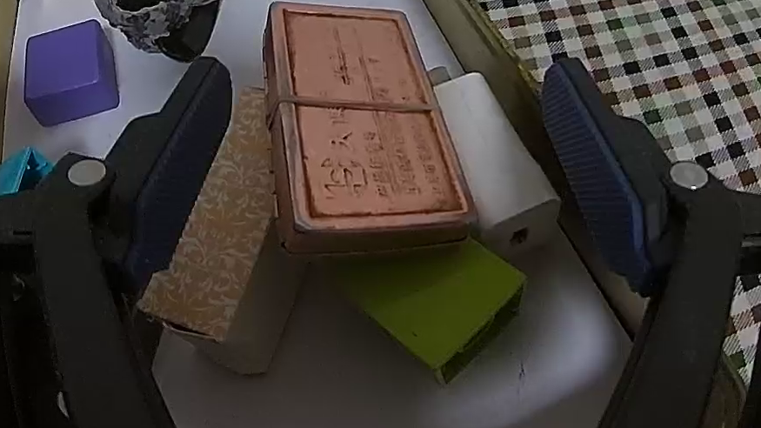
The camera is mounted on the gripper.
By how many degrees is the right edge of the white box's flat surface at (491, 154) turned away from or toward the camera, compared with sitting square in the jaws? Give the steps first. Normal (right, down, forward): [-0.15, -0.41, -0.90]
Line between the fingertips: [1.00, 0.00, 0.00]
Result: 9 degrees toward the camera
